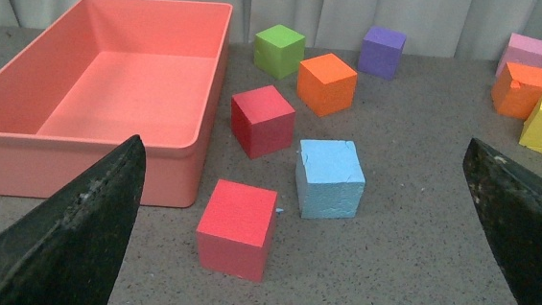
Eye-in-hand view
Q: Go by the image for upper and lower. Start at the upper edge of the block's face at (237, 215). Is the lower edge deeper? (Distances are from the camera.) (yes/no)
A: No.
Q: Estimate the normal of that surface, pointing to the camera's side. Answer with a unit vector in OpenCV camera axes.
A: [0.05, -0.70, -0.72]
